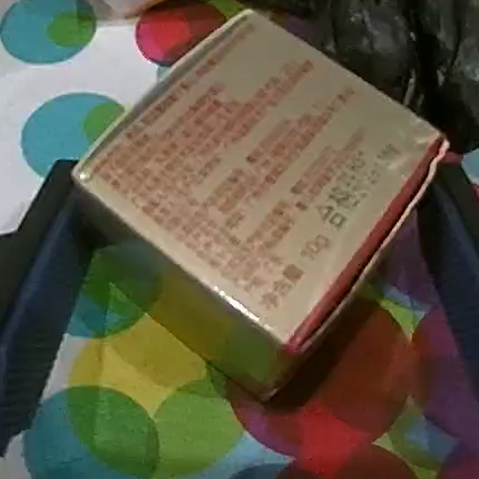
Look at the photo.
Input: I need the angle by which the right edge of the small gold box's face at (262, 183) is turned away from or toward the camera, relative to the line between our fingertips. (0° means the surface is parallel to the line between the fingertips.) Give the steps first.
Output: Normal (right, down, forward): [0.02, -0.35, -0.94]
Line between the fingertips: [1.00, 0.01, -0.02]
Result: 2° away from the camera.
